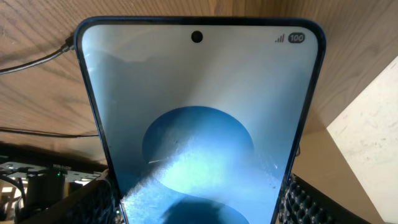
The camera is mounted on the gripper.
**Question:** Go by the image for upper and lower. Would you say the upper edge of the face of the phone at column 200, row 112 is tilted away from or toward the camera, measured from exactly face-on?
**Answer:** toward the camera

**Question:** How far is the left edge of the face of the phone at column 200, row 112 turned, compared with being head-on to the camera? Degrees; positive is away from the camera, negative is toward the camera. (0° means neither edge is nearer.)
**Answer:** 1

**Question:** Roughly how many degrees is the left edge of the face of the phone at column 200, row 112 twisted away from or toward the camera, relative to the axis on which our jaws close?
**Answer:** 1° away from the camera

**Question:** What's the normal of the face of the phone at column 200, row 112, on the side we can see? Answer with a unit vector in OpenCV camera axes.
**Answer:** [-0.02, 0.42, -0.91]

